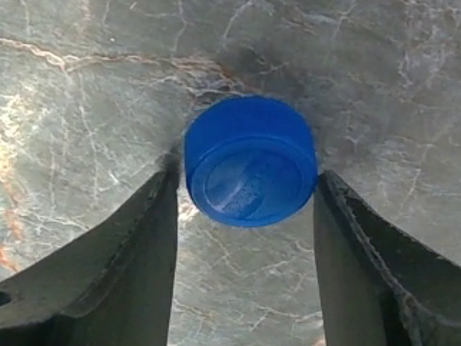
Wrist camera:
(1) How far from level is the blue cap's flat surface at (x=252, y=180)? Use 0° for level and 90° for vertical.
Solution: 6 deg.
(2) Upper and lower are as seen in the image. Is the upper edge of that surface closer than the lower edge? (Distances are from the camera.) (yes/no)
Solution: Yes.
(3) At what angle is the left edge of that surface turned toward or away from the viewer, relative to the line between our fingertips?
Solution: Toward the viewer by 7 deg.
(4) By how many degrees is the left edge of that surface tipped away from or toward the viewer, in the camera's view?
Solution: Toward the viewer by 9 deg.
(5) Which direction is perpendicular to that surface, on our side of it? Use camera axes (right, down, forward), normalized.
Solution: (0.09, 0.61, -0.79)
